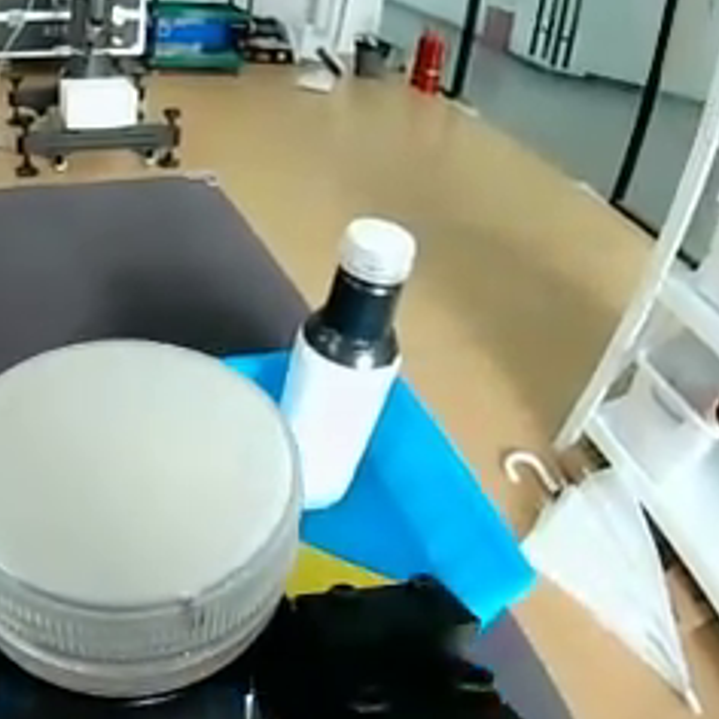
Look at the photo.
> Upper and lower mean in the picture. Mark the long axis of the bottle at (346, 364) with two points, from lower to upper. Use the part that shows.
(309, 508) and (375, 218)
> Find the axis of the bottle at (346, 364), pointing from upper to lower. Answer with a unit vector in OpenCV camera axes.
[-0.20, 0.84, 0.50]
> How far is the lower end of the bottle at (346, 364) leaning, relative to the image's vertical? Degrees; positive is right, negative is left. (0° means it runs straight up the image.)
-13
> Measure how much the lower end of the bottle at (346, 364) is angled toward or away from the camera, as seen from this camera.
away by 33 degrees
